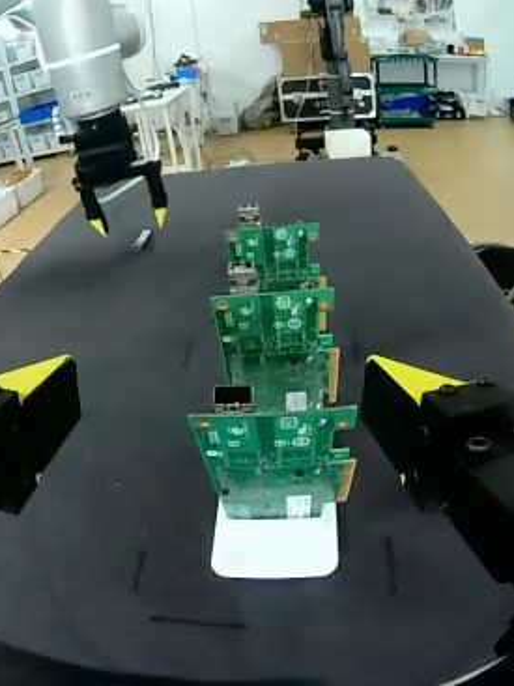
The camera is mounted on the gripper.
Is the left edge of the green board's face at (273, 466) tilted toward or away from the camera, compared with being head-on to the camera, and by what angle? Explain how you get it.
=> Normal (right, down, forward): (-0.03, 0.69, -0.72)
Result: 0 deg
